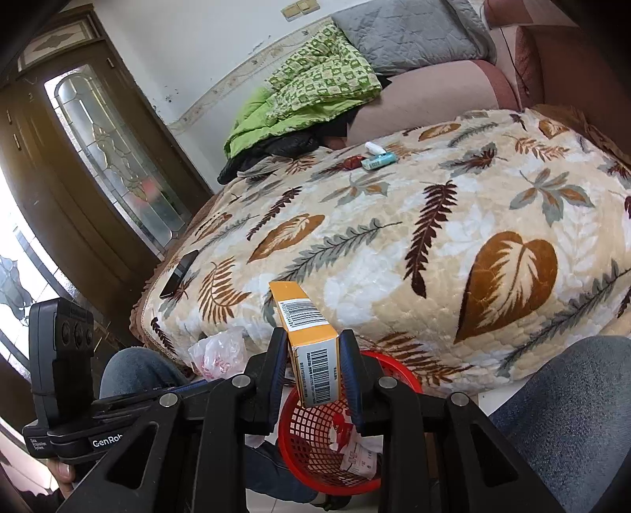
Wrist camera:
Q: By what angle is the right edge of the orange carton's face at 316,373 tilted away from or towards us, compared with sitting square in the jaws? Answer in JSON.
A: {"direction": "away", "degrees": 8}
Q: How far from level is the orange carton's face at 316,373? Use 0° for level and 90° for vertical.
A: 73°
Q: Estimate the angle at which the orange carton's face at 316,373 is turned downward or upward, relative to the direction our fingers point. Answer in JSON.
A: {"direction": "down", "degrees": 3}
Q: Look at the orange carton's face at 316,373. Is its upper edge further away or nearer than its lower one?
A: nearer
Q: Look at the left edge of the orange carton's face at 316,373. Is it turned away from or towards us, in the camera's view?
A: towards
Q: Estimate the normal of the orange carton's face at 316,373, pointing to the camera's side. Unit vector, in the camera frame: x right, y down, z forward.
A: (0.15, 0.24, -0.96)
